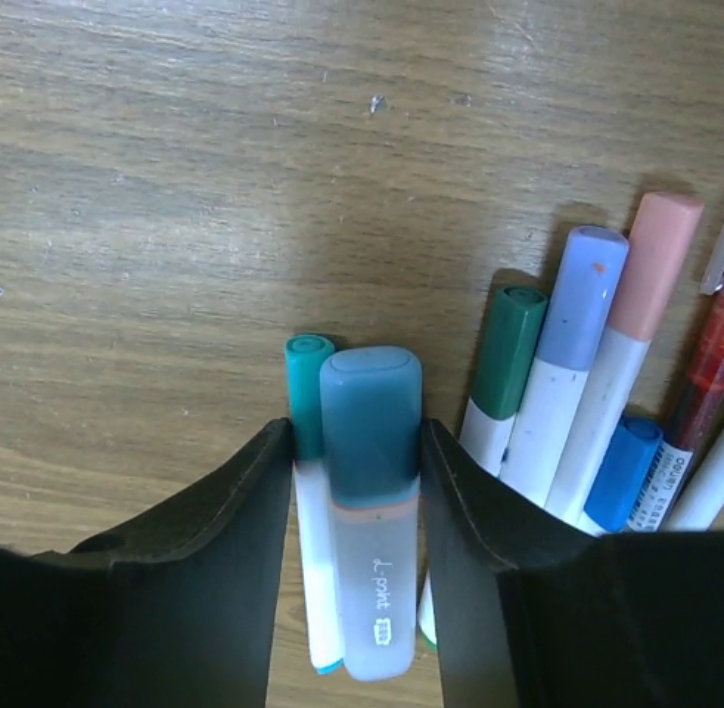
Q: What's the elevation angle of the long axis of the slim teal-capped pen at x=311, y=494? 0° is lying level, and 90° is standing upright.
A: 2°.
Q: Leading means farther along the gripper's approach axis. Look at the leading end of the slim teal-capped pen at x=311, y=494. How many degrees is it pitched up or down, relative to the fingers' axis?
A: Up by 67°.
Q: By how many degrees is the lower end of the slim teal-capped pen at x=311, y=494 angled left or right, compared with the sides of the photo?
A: Right by 5°.
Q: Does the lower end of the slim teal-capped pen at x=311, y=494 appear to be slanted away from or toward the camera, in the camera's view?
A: Away.
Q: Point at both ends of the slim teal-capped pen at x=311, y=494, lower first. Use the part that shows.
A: x=326, y=672 and x=299, y=334
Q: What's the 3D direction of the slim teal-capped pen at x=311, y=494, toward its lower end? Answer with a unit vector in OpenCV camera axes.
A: [0.02, 0.90, 0.44]
